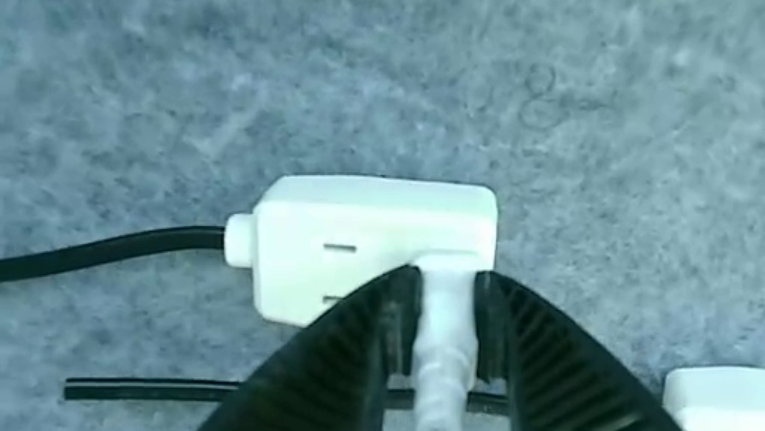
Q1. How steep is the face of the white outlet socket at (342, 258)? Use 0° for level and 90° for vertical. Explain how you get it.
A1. Normal (right, down, forward): [-0.14, 0.39, -0.91]
Up: [-0.09, 0.39, -0.92]
Result: 3°

